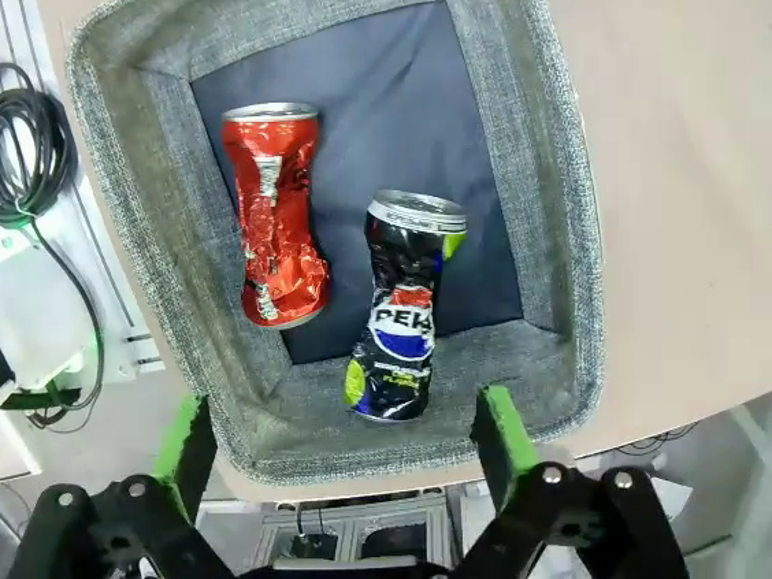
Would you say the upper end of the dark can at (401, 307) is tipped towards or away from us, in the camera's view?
Towards us.
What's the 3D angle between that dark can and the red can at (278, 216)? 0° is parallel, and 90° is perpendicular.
10 degrees.
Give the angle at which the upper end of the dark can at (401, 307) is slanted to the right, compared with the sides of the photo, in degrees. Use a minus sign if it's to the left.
10
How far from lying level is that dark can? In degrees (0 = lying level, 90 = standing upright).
1 degree.
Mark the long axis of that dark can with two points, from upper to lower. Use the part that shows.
(419, 193) and (380, 421)
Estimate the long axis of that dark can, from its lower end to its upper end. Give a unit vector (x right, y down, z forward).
(0.13, -0.91, -0.40)
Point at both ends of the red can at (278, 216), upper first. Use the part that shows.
(268, 104) and (291, 328)
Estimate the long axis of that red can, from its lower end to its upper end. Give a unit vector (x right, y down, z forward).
(-0.01, -0.87, -0.48)
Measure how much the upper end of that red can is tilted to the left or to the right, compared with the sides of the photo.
6 degrees to the left.
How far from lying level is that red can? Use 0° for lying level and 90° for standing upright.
6 degrees.
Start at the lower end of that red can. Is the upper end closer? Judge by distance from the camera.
Yes.
